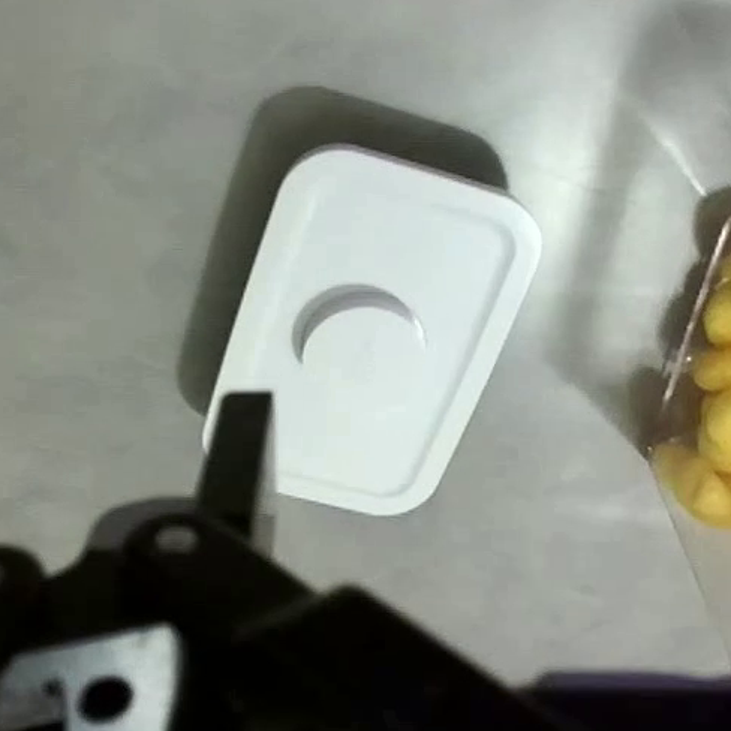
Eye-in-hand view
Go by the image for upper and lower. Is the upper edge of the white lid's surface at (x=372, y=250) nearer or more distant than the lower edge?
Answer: nearer
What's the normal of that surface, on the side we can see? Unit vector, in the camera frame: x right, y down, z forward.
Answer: (0.01, 0.55, -0.83)
